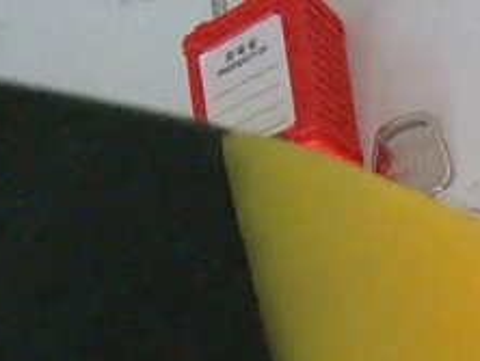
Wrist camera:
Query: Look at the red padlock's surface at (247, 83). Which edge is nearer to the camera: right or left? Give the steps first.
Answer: Normal (right, down, forward): (-0.66, -0.34, -0.67)
Result: right
